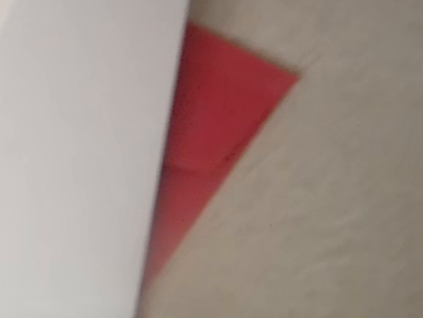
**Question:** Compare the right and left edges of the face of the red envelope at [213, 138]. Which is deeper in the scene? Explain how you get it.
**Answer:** Normal (right, down, forward): [0.18, -0.14, -0.97]
Result: right

